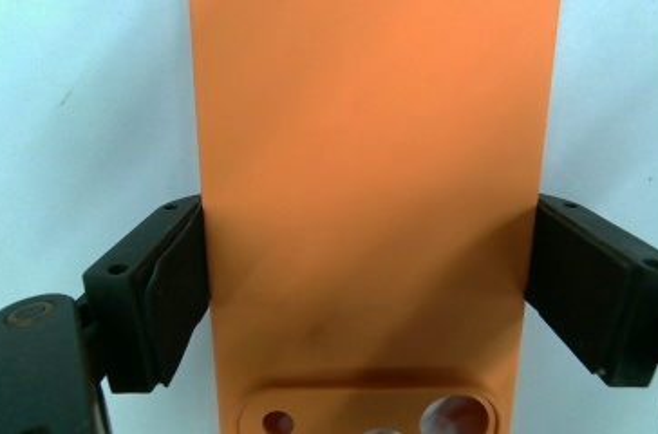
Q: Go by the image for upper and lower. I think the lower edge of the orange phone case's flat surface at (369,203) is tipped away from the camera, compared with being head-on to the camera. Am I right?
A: Yes.
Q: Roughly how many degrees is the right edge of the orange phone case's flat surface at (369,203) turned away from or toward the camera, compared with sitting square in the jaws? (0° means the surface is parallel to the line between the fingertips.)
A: 1° away from the camera.
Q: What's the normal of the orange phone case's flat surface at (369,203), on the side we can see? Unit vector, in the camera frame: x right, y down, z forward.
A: [-0.01, 0.22, -0.98]
